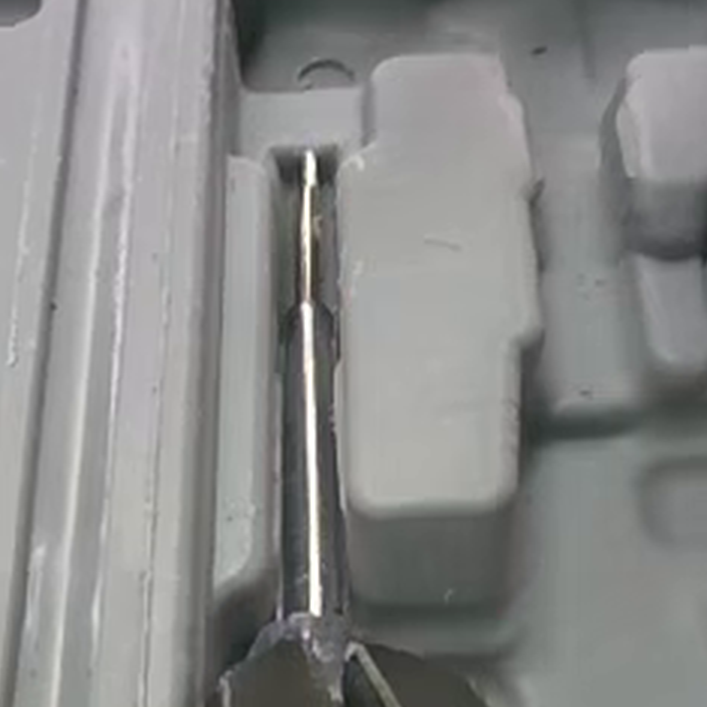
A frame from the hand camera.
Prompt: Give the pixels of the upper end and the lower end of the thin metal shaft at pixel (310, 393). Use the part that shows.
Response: (311, 151) and (309, 615)

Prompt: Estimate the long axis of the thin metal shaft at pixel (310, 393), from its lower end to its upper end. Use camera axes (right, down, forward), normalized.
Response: (-0.01, -0.79, 0.62)

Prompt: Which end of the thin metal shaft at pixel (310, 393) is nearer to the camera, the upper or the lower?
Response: the lower end

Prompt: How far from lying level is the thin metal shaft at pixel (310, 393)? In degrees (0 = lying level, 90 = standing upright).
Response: 4 deg

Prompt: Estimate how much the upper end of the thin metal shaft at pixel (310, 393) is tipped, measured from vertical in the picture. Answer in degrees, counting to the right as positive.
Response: 0

